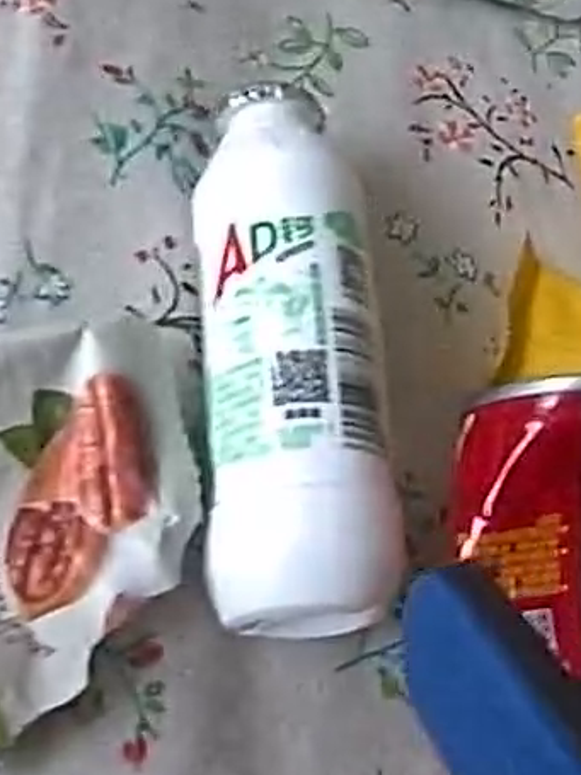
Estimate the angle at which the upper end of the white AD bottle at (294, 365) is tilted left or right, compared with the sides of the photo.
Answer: left by 5°
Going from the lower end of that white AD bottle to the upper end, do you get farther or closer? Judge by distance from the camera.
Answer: farther
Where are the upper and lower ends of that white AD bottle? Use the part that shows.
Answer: (262, 91) and (310, 640)
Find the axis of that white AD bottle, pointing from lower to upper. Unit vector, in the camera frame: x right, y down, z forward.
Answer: [-0.08, -0.91, 0.40]
